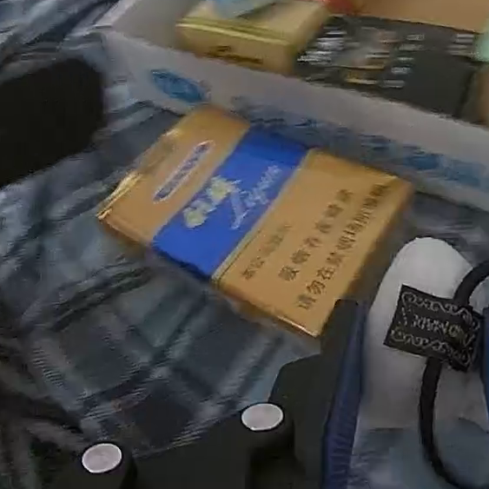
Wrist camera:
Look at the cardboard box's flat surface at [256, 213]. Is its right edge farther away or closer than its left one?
Closer.
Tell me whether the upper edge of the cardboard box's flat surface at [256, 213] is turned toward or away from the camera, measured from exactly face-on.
Away.
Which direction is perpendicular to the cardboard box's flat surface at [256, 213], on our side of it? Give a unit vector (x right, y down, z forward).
[-0.23, -0.54, -0.81]
